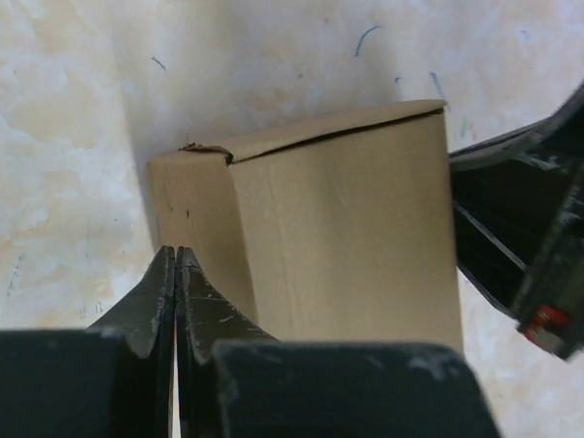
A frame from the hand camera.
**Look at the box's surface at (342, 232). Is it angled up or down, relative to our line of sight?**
down

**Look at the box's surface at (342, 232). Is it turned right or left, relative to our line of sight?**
right

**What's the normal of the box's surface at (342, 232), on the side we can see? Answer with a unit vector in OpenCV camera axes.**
(0.58, 0.11, -0.81)

